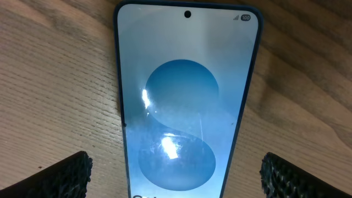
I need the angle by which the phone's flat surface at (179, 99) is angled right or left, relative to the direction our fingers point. 2 degrees left
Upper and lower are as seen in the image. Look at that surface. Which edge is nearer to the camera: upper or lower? upper
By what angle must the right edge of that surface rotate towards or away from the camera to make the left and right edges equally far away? turn it 2 degrees away from the camera
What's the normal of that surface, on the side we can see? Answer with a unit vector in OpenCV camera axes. [-0.05, 0.41, -0.91]
